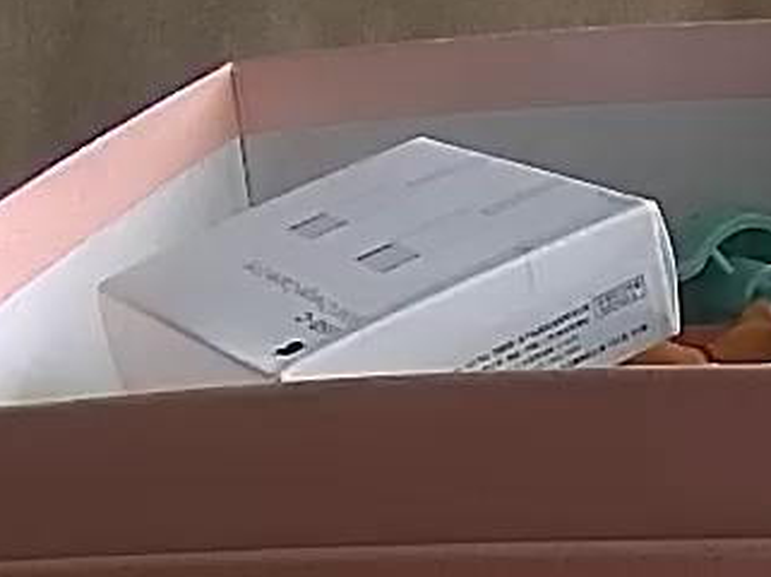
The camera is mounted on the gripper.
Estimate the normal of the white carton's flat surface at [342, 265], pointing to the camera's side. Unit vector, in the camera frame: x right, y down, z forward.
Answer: [-0.22, -0.89, -0.39]
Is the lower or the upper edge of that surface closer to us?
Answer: lower
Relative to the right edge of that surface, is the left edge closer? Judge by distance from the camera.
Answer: no
